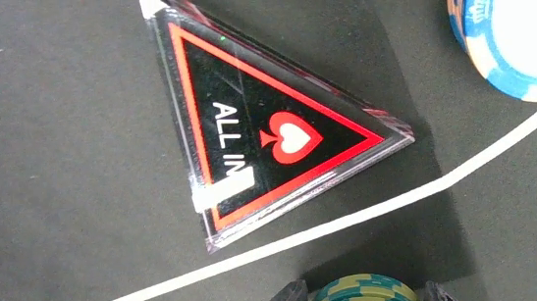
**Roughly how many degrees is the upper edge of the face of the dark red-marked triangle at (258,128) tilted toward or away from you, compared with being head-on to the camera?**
21 degrees toward

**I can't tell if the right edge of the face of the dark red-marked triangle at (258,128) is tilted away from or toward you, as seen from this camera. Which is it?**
toward

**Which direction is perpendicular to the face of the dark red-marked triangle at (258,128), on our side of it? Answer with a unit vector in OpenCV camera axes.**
(-0.15, 0.39, -0.91)

